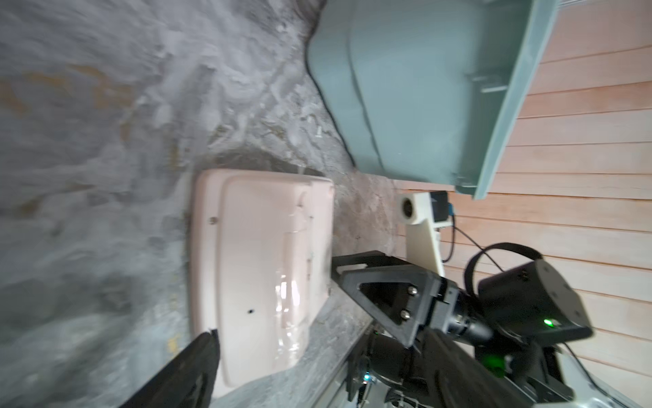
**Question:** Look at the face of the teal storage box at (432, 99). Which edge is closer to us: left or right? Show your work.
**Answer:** Normal (right, down, forward): (-0.40, 0.86, -0.30)
Result: right

